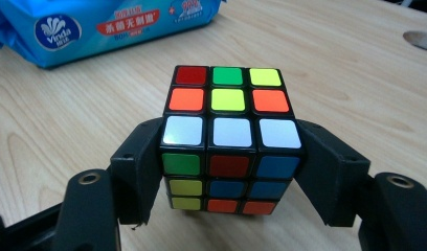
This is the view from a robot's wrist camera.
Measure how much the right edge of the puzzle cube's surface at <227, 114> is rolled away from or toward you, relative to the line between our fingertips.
1° away
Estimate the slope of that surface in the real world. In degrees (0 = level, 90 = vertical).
1°
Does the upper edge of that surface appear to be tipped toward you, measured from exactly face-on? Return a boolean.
False
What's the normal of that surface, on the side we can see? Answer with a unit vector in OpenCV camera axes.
(0.05, -0.64, -0.77)
